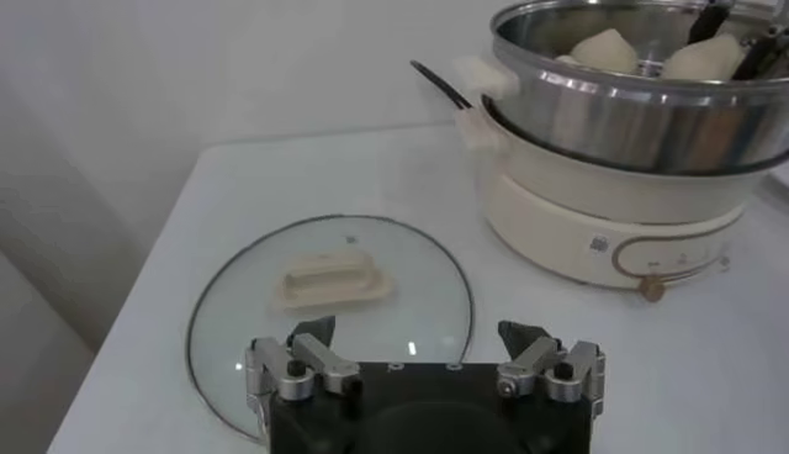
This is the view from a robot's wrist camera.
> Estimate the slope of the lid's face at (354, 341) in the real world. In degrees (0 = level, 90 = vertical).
0 degrees
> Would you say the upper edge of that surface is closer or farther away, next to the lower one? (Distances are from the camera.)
farther away
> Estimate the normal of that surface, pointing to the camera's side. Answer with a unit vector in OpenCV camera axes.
x=-0.01, y=-0.77, z=-0.64
